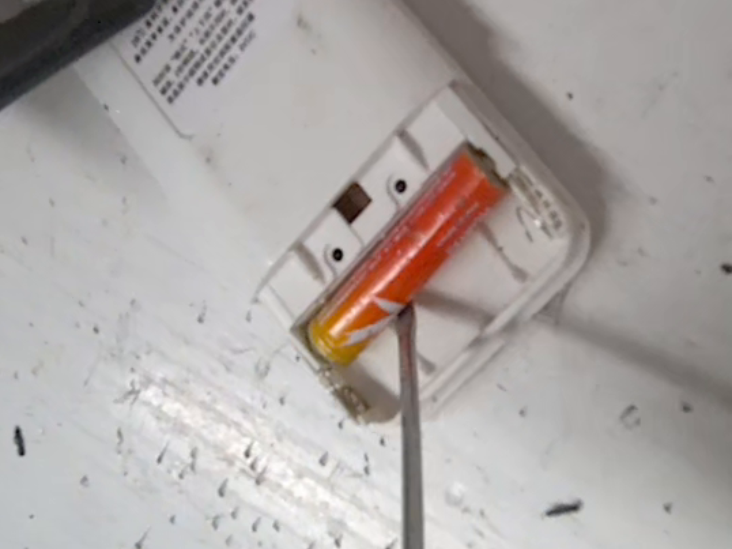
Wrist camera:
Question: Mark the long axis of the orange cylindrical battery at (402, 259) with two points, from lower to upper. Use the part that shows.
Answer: (318, 357) and (486, 160)

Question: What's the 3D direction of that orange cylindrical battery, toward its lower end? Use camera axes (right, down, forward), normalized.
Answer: [-0.64, 0.70, 0.32]

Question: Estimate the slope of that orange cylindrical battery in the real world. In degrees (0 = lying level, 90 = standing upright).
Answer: 1°

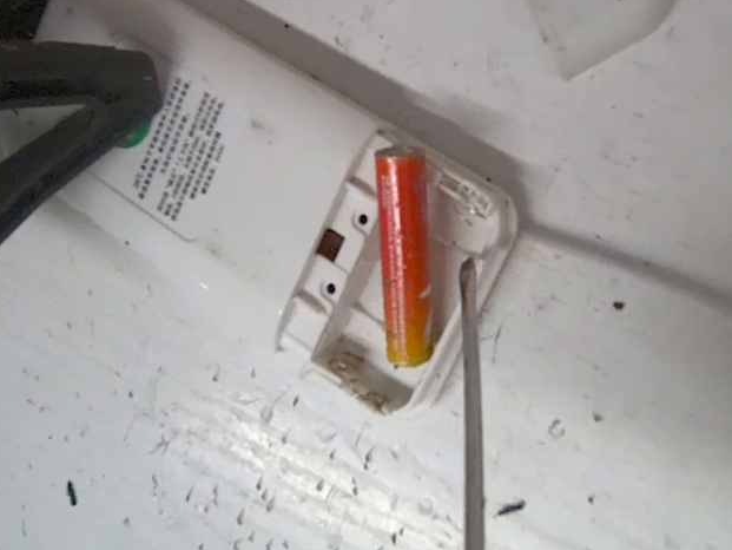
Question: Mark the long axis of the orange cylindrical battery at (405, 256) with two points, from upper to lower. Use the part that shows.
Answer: (400, 146) and (410, 366)

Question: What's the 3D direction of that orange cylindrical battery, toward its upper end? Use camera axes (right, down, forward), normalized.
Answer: [-0.06, -0.96, -0.26]

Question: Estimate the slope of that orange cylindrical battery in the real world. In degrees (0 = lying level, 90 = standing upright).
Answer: 13°

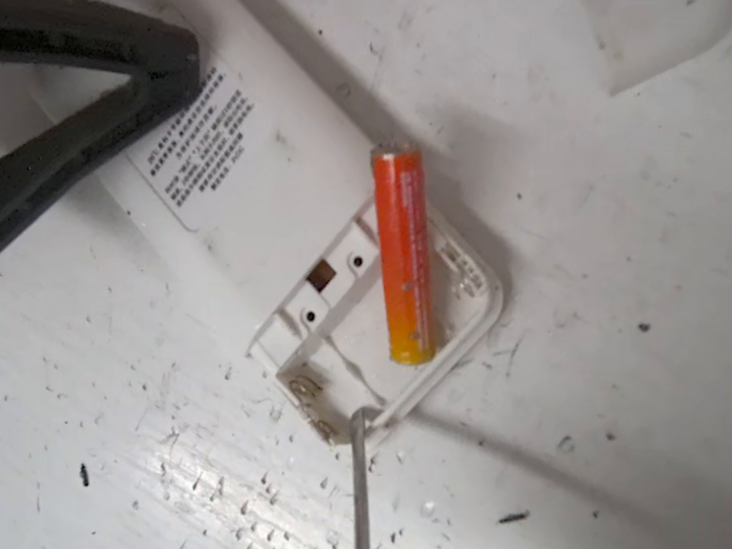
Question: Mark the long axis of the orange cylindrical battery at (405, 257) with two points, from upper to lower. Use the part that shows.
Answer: (394, 144) and (415, 365)

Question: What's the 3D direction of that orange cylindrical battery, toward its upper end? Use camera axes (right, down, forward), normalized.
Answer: [-0.12, -0.96, -0.25]

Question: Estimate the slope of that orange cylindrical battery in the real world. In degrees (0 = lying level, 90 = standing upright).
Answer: 21°

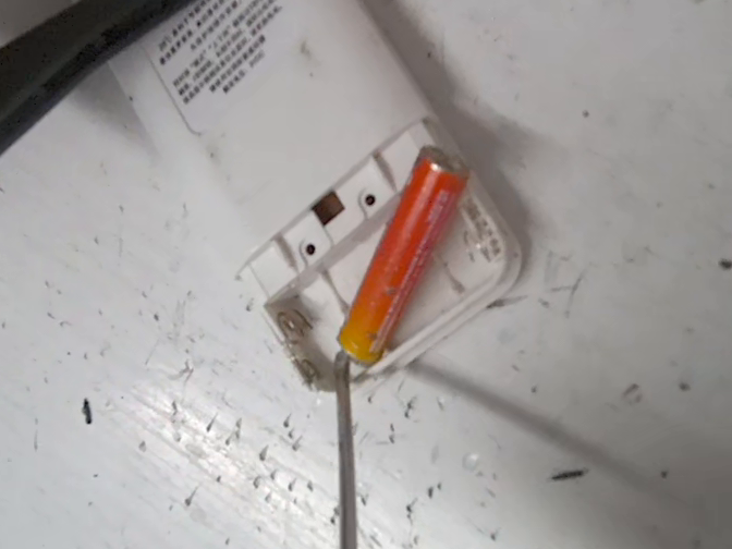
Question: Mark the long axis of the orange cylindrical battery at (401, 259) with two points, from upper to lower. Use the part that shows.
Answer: (450, 154) and (355, 360)

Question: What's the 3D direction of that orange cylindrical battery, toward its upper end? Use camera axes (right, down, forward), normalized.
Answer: [0.40, -0.85, -0.34]

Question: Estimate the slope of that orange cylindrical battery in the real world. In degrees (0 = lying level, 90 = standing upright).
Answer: 12°

